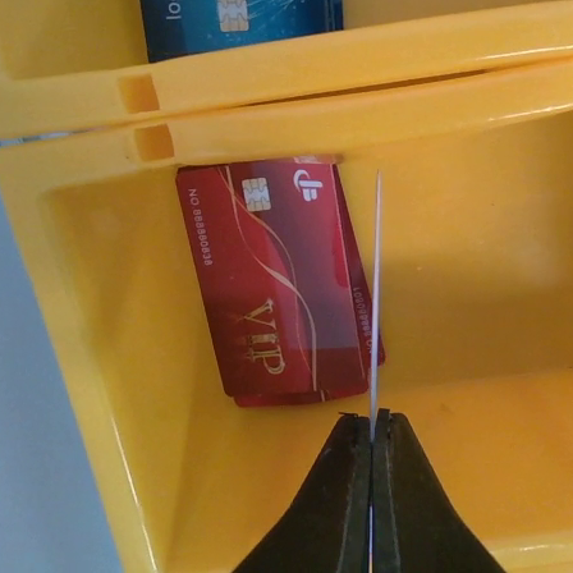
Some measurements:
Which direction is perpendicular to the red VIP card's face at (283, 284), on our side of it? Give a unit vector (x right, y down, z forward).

(-0.14, 0.33, -0.93)

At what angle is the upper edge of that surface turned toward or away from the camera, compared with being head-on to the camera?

19 degrees toward

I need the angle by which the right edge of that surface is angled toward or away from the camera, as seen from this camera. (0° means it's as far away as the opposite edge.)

9 degrees toward

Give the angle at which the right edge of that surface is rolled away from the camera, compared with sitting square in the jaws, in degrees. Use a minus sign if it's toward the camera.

1

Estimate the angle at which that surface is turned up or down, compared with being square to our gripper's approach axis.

9 degrees up

